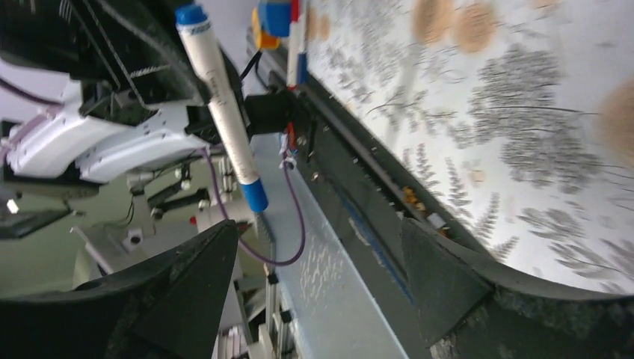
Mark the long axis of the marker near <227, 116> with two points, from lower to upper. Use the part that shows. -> <261, 211> and <187, 5>
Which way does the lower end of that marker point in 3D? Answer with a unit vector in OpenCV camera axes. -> [0.11, 0.71, 0.69]
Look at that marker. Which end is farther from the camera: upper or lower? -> Lower
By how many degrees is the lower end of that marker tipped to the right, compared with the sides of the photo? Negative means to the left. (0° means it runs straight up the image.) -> 20
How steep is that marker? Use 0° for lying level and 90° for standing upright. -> 15°
